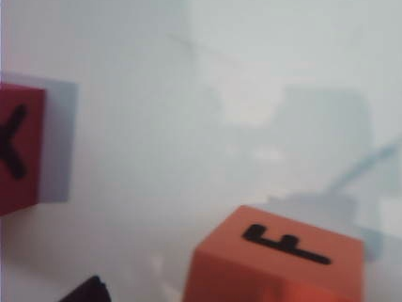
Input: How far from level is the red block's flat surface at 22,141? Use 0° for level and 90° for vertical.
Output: 89°
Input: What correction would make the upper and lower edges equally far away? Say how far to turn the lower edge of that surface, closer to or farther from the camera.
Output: Turn it closer to the camera by 12°
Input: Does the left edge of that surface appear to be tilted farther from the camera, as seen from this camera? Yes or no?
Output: No
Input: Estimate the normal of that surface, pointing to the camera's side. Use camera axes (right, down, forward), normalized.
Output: (0.92, 0.14, -0.37)
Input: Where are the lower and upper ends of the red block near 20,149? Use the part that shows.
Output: 18,214 and 23,85
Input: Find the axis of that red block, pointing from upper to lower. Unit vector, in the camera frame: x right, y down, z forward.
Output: (-0.09, 0.98, 0.20)
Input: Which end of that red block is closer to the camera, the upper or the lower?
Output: The upper end
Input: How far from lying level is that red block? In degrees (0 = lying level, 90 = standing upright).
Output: 1°
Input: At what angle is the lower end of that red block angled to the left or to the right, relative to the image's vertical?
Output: To the left by 2°
